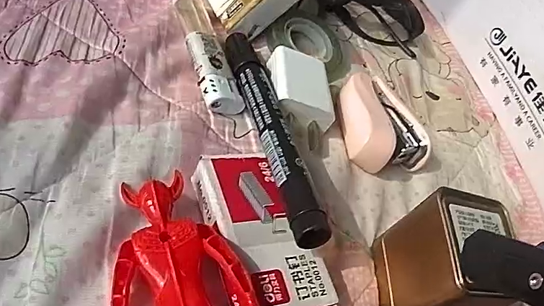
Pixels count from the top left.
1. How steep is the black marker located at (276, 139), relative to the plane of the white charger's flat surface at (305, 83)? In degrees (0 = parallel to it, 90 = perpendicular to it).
11°
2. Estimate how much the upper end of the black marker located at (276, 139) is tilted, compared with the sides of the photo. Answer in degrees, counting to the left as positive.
22
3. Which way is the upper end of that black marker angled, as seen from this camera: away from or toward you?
Away from me
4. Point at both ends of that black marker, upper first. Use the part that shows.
(232, 33) and (317, 247)
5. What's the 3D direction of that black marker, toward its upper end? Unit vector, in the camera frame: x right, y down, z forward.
(-0.25, -0.69, 0.68)
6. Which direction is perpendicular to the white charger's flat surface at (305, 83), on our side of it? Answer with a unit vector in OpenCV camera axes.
(0.42, -0.58, -0.70)
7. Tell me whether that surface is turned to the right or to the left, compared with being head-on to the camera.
To the right
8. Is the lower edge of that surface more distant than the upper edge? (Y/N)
N
